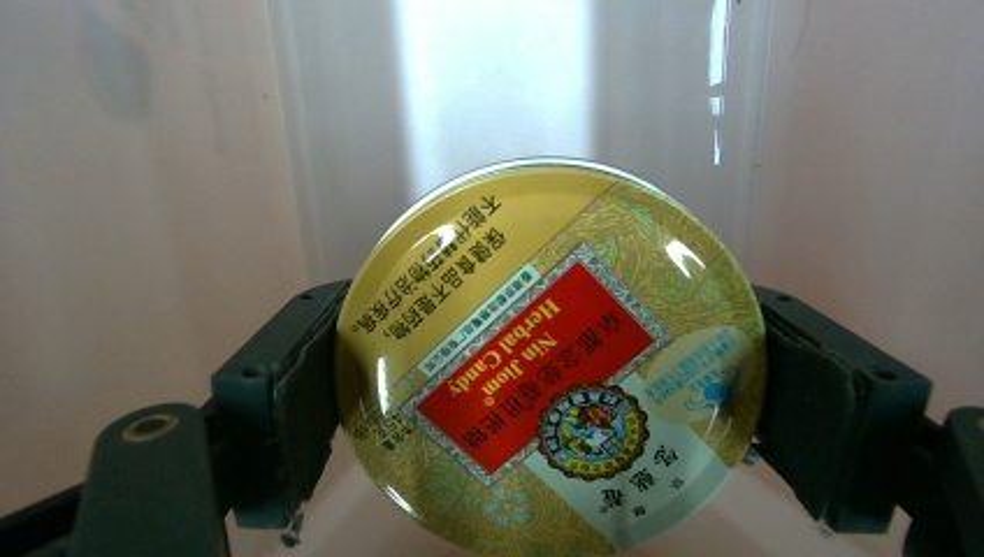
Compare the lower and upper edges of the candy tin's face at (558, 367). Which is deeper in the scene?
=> The lower edge.
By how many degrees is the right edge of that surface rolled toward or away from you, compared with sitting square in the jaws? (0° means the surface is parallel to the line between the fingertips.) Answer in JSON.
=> {"direction": "toward", "degrees": 2}
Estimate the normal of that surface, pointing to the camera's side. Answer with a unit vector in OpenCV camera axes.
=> x=-0.04, y=0.23, z=-0.97
